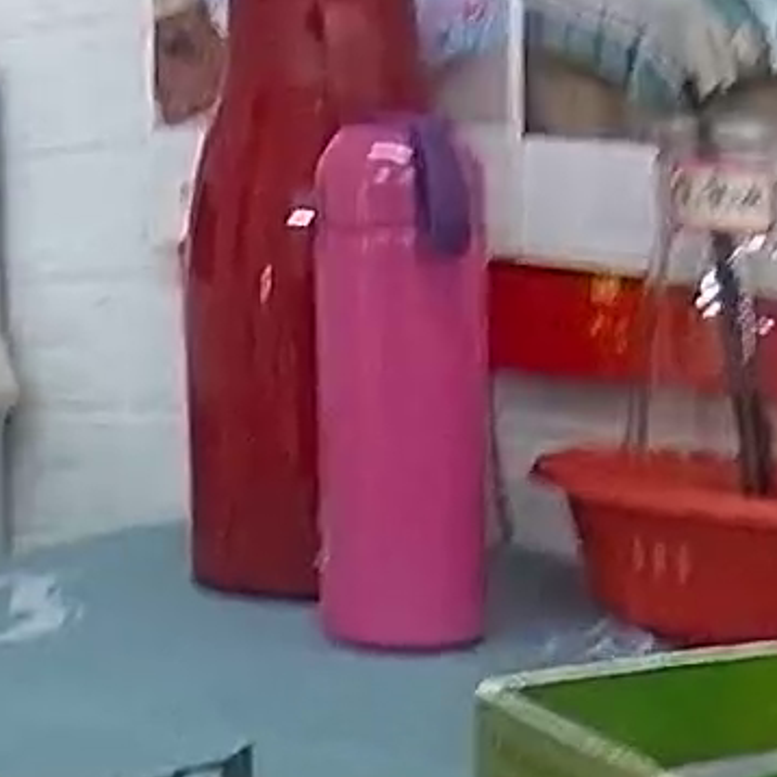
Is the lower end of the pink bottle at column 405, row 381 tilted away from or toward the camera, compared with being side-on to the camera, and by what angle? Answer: Away from the camera by 7 deg.
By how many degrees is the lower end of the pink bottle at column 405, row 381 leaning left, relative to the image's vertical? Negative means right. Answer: -2
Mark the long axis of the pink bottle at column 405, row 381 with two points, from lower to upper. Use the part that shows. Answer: column 412, row 650 and column 392, row 116
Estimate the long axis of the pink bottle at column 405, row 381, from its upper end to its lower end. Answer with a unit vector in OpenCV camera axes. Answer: [0.03, 0.99, 0.12]
